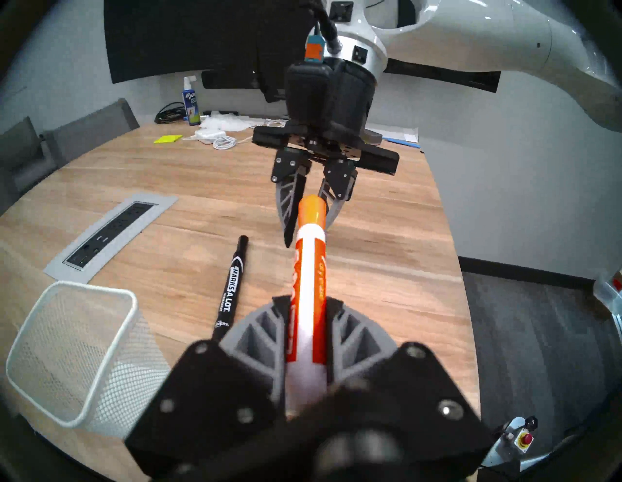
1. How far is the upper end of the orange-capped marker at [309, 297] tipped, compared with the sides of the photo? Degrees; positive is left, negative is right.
-2
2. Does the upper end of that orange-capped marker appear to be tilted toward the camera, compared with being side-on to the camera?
No.
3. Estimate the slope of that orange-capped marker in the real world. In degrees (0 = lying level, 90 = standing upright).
8°.
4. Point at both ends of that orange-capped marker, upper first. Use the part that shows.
[312, 195] and [305, 413]
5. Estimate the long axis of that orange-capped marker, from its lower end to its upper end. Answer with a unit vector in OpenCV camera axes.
x=0.03, y=-0.74, z=0.67
